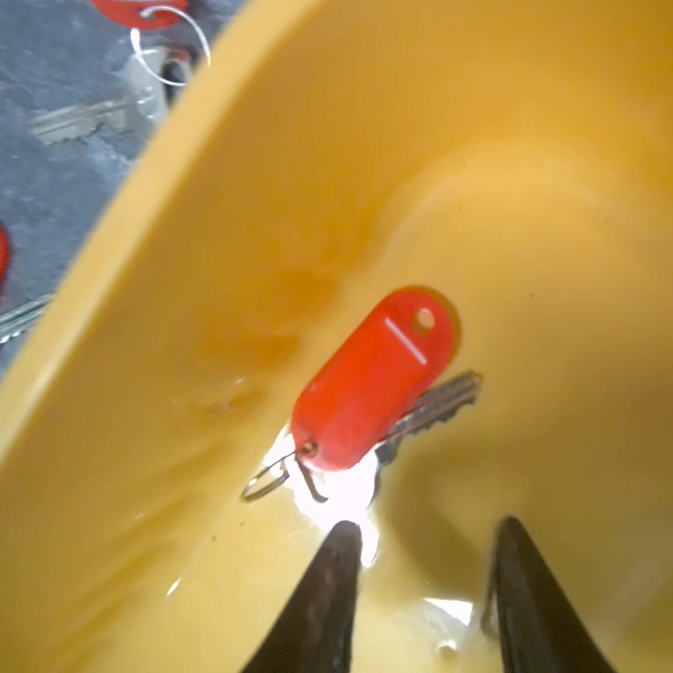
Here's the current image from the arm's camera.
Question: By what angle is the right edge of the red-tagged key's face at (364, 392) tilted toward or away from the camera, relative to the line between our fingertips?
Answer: Toward by 3 degrees

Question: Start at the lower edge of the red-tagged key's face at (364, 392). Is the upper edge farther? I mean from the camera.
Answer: No

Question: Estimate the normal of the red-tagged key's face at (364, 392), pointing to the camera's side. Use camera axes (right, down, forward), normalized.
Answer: [-0.26, 0.19, -0.95]

